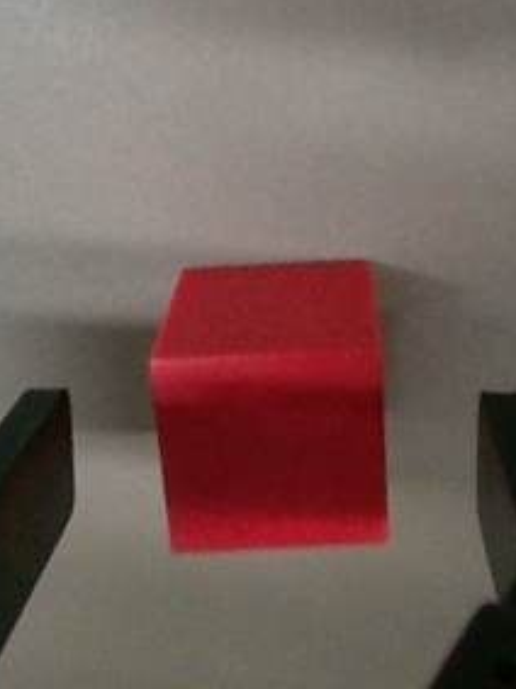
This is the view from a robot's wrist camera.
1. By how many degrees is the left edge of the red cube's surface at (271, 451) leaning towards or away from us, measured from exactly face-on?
Away from us by 5°.
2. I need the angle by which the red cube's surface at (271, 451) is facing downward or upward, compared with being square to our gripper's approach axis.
Downward by 4°.
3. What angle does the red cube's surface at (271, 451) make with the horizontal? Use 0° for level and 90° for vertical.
5°.
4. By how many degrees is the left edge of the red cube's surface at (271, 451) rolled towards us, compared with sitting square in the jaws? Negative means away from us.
-1
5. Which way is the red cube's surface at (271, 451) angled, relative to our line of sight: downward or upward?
Downward.
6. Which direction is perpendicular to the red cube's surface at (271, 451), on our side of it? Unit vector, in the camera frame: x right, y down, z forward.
(-0.09, 0.39, -0.92)
